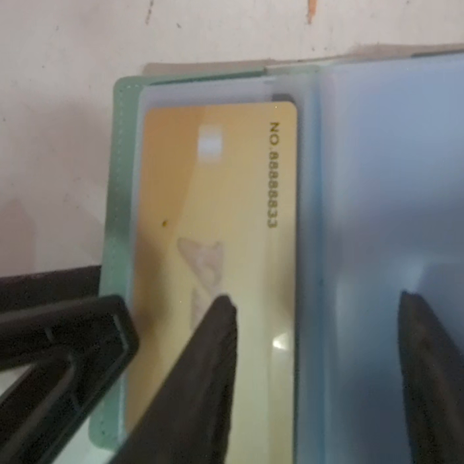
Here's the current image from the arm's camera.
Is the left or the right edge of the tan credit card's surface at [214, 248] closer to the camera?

Right

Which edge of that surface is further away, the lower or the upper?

Lower

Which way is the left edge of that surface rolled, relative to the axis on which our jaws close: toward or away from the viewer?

Away

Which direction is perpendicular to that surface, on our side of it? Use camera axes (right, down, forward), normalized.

(-0.61, 0.13, -0.78)

